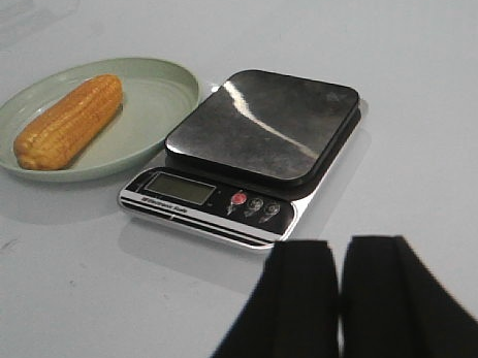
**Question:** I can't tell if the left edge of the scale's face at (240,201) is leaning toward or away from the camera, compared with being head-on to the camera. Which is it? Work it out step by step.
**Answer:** Normal (right, down, forward): [-0.19, -0.68, -0.71]
Result: away

